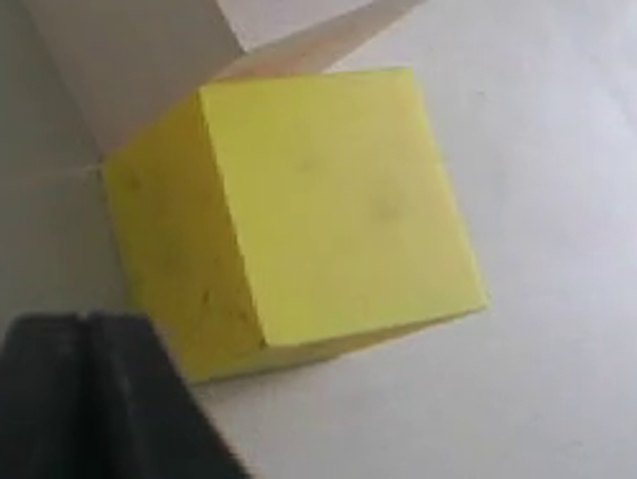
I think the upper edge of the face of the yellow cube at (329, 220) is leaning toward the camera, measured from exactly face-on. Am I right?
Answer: No
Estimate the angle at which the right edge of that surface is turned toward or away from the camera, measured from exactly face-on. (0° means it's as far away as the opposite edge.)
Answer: 33 degrees away
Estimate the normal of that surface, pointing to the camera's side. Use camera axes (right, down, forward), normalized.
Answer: [0.52, -0.27, -0.81]
